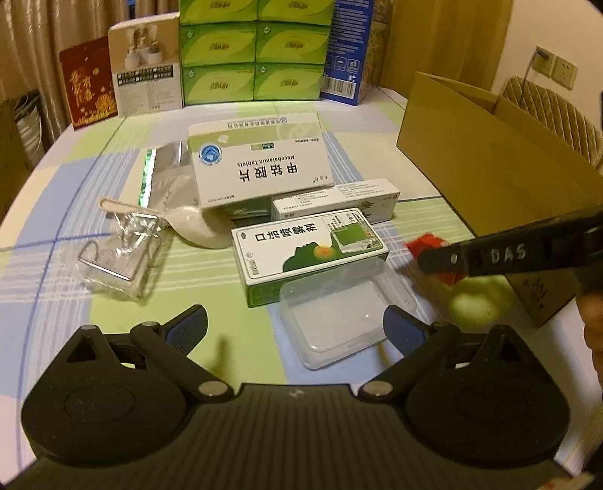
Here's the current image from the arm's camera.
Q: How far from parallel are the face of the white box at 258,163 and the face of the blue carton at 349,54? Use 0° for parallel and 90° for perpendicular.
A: 62°
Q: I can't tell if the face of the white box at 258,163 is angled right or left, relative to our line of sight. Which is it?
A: right
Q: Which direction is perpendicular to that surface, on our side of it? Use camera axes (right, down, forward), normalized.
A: [0.41, 0.00, -0.91]
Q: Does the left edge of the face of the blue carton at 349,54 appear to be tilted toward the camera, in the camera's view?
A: no
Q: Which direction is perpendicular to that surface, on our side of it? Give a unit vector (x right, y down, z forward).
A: [-0.34, 0.67, -0.66]
